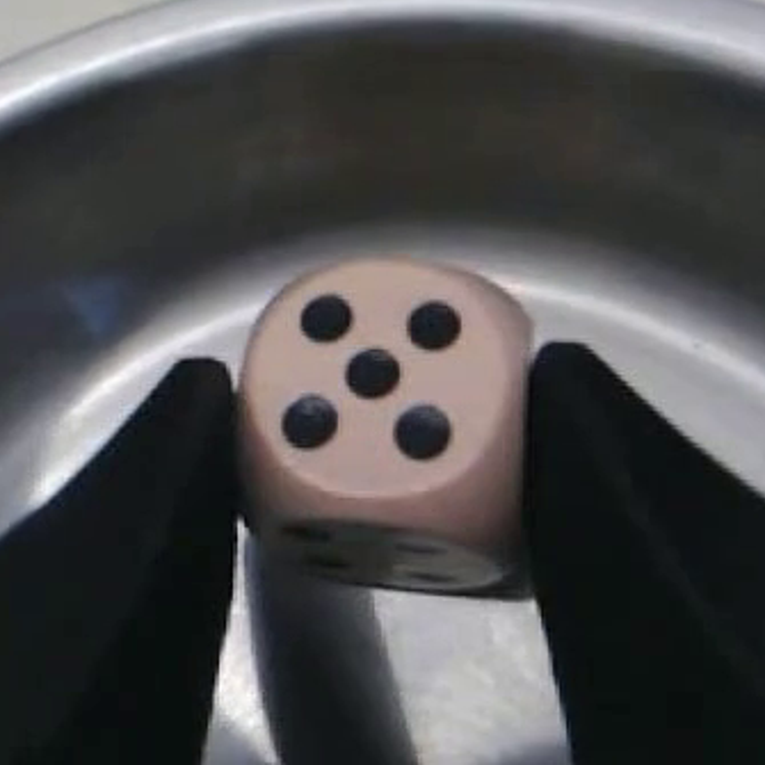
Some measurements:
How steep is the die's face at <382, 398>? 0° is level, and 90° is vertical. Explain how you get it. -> Normal (right, down, forward): x=-0.08, y=-0.37, z=-0.93
Up: x=-0.14, y=-0.36, z=-0.92
Result: 3 degrees.
